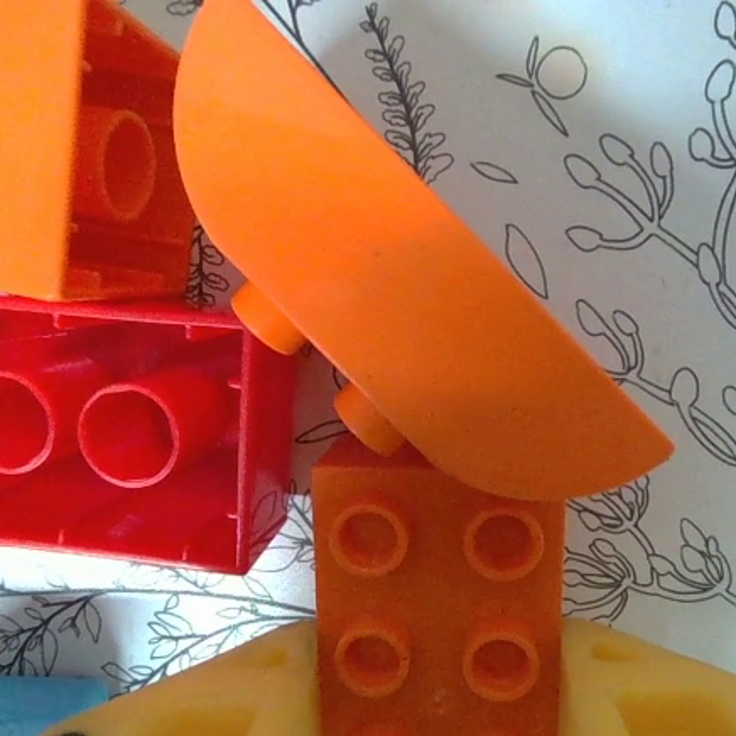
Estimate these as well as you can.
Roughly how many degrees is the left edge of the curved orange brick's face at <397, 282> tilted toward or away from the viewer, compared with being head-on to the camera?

Away by 7°

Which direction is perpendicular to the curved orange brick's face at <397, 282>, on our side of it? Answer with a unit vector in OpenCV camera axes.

x=-0.17, y=0.14, z=-0.98

